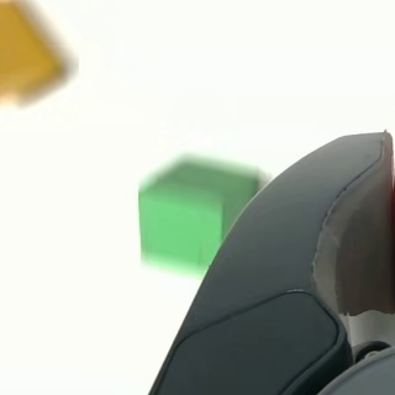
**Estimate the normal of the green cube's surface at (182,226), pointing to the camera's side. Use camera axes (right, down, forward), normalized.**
(-0.47, 0.37, -0.80)

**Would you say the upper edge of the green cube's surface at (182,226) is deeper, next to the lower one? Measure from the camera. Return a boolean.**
false

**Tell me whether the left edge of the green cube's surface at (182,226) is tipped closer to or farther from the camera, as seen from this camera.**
farther

